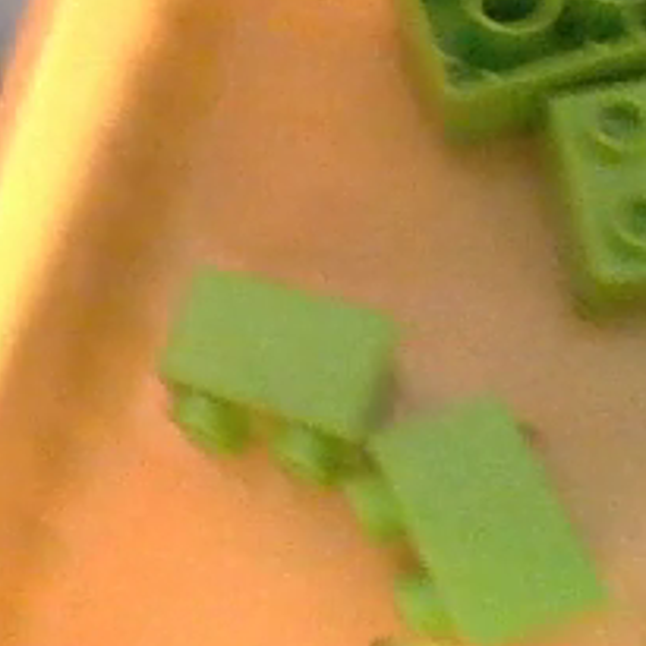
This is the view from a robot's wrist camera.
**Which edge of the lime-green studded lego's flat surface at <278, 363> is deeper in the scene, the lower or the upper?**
The upper edge

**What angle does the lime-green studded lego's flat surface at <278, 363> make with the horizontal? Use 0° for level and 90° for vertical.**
2°

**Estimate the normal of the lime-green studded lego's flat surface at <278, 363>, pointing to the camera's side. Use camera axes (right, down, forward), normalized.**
[-0.07, -0.27, -0.96]

